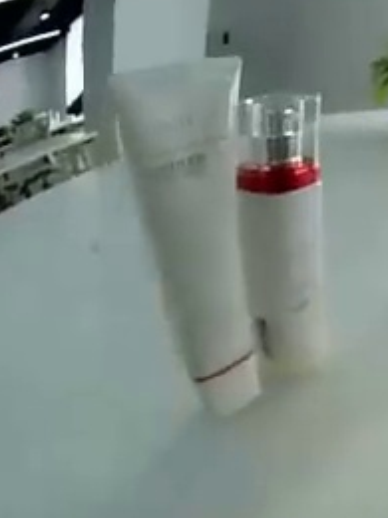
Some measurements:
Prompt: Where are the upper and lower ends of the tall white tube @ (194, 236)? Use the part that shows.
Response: (175, 60) and (237, 410)

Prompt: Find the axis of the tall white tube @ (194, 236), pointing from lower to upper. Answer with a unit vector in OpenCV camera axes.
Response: (-0.22, -0.90, -0.37)

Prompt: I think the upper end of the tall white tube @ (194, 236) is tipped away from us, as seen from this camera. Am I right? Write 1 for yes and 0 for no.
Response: 0

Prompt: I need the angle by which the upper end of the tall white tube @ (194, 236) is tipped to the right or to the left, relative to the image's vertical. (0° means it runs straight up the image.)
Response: Left by 10°.

